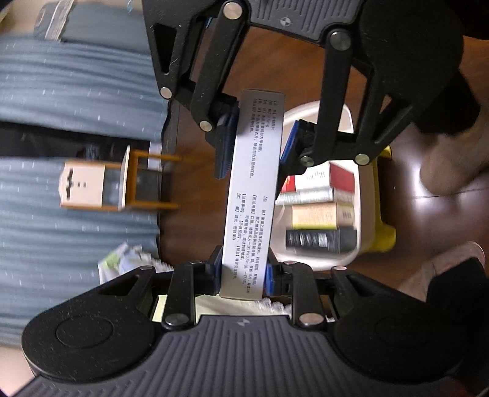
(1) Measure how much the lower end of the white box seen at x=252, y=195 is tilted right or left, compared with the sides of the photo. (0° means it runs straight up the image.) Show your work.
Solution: Ends: lower x=239, y=299; upper x=263, y=91
Result: left by 7°
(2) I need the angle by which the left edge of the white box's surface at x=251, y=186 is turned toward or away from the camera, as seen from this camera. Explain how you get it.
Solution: Normal (right, down, forward): [-0.08, 0.16, -0.98]
Result: away from the camera by 3°
